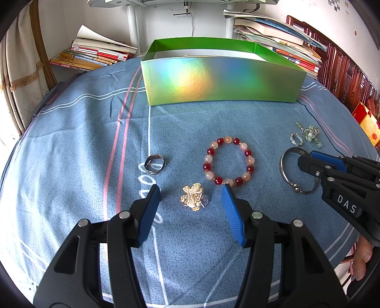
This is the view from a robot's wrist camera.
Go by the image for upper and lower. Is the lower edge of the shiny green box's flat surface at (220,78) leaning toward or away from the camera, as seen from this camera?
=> Away
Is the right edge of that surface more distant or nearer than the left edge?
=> More distant
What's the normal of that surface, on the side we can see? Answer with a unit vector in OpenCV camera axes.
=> (0.12, 0.81, -0.58)
